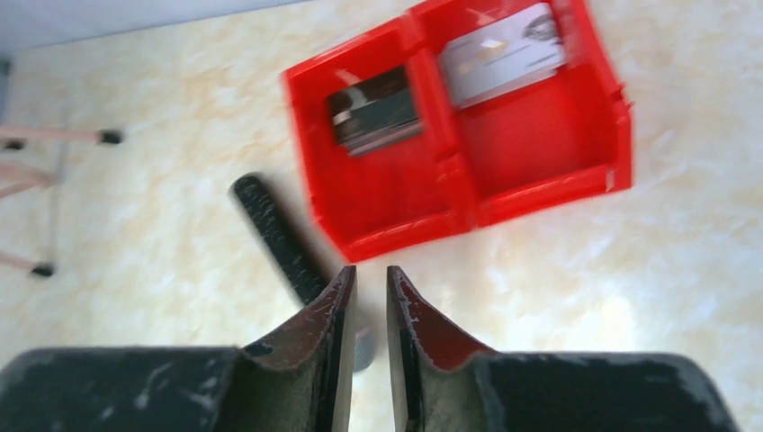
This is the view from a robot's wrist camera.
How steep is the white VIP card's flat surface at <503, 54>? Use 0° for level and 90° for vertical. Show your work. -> Normal (right, down, forward): (-0.39, -0.05, -0.92)
Up: (-0.36, -0.08, -0.93)
Result: 3 degrees
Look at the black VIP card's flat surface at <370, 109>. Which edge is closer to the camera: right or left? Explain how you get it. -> Normal (right, down, forward): (-0.31, -0.02, -0.95)
Result: right
